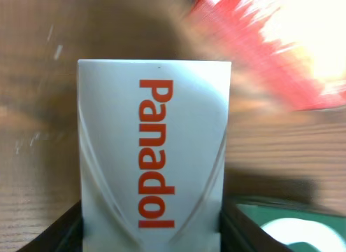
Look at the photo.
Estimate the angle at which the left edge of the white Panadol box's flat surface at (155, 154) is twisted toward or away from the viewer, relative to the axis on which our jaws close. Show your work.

Normal (right, down, forward): [0.16, 0.07, -0.99]
Line between the fingertips: [0.99, 0.01, 0.11]
Result: 3° toward.

